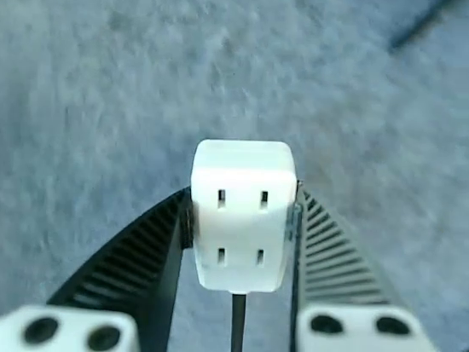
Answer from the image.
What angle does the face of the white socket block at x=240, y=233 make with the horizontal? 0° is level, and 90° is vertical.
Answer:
4°
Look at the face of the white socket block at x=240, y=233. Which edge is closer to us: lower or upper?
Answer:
upper
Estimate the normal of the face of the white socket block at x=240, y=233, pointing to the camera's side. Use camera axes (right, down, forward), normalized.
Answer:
x=-0.01, y=0.53, z=-0.85
